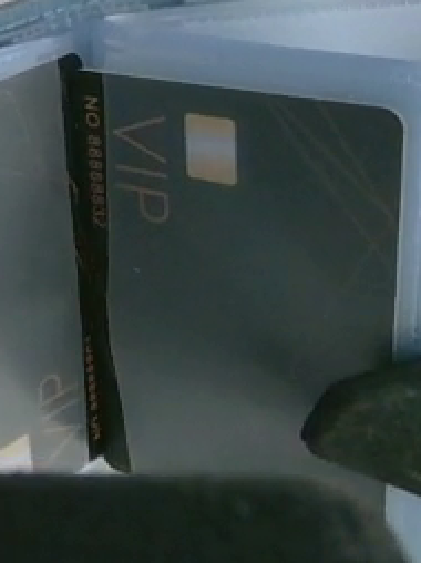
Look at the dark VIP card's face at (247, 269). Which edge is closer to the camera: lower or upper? The upper edge.
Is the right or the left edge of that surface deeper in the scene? The left edge.
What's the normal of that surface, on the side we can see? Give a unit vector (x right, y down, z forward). [-0.58, 0.36, -0.73]
